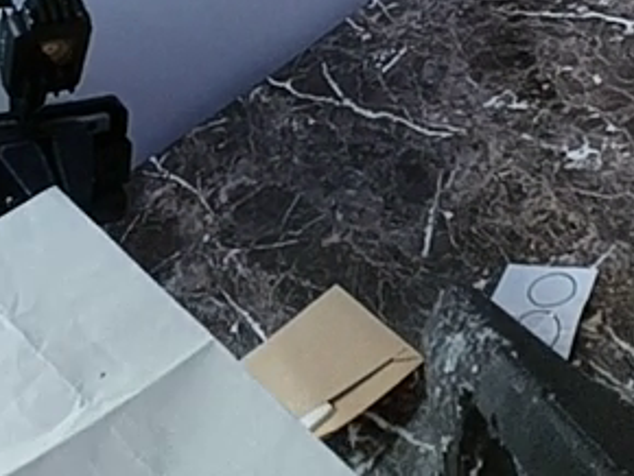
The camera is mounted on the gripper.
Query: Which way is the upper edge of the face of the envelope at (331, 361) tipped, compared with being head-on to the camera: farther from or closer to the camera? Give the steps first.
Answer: Normal (right, down, forward): [-0.38, -0.64, -0.66]
Result: Farther from the camera.
